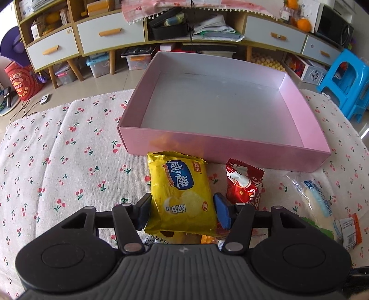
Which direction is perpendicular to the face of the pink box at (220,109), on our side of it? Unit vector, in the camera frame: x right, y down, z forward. x=0.05, y=-0.56, z=-0.83
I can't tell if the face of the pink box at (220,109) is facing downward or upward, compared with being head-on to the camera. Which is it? up
